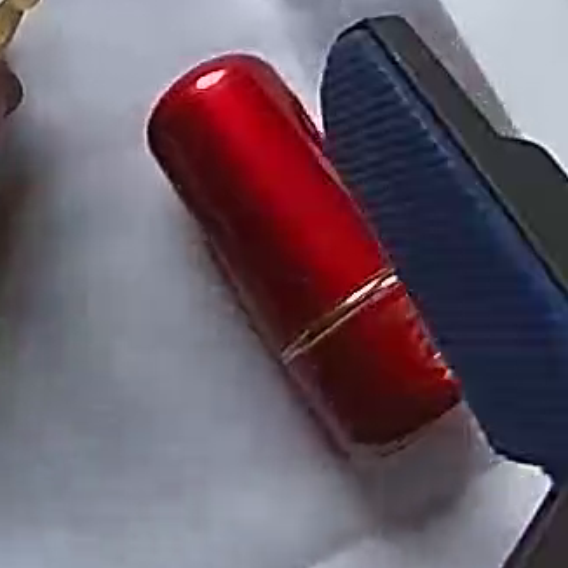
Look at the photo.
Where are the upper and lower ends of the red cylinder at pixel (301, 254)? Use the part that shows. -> (196, 67) and (402, 439)
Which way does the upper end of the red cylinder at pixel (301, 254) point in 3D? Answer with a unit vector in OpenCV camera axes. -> [-0.48, -0.87, 0.14]
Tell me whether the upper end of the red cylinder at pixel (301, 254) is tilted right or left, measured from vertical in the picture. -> left
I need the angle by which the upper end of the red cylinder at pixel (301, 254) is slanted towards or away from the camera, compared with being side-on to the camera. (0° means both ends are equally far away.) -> away from the camera by 9 degrees
